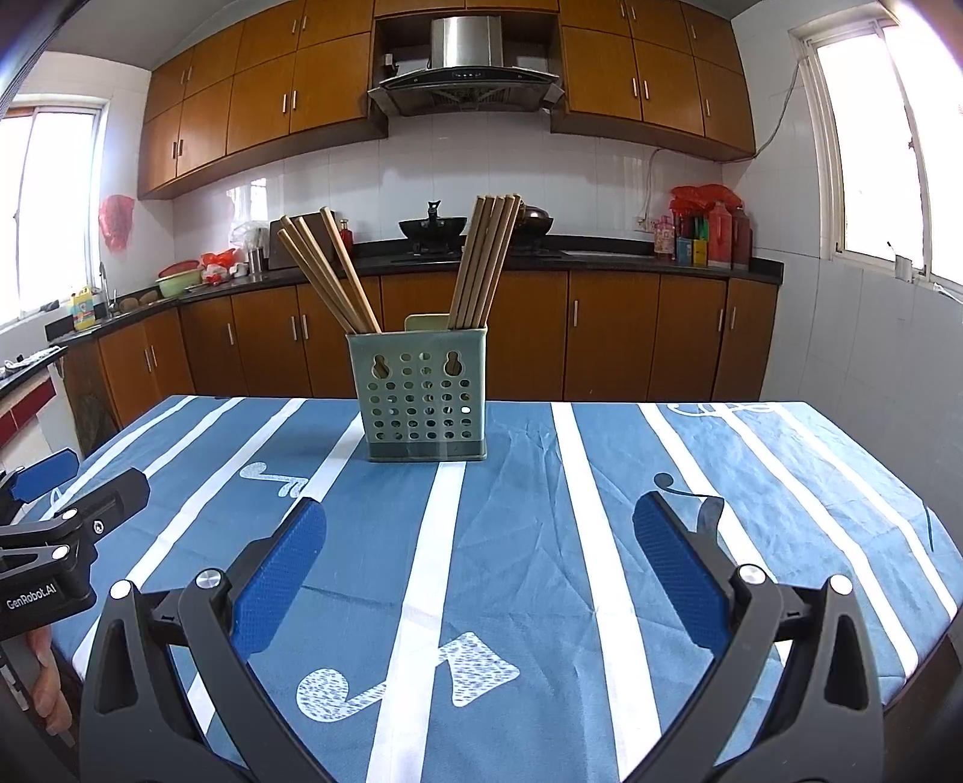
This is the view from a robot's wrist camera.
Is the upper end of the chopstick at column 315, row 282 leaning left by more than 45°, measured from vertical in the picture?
no

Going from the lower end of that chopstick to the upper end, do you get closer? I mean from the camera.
yes

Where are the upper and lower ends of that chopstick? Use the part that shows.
column 280, row 229 and column 353, row 335

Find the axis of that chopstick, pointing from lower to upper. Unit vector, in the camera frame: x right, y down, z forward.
(-0.34, -0.64, -0.69)

